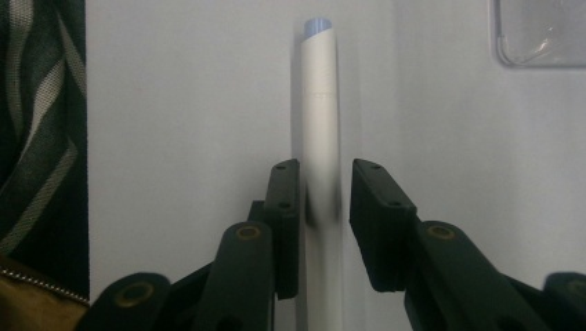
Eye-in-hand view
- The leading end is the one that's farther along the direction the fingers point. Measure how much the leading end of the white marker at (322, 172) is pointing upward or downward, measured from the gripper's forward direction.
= 67 degrees up
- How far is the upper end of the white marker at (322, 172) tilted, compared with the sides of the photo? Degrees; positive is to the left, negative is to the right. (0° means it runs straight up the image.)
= 2
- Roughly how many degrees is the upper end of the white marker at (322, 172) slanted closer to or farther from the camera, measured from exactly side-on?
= 5 degrees farther
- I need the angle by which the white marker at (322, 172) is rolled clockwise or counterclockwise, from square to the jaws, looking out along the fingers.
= 1 degree CCW
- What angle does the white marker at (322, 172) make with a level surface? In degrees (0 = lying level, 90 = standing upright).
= 4 degrees
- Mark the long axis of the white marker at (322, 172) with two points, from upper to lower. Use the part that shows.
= (317, 18) and (326, 330)
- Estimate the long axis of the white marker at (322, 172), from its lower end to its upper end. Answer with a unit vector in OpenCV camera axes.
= (-0.02, -1.00, 0.09)
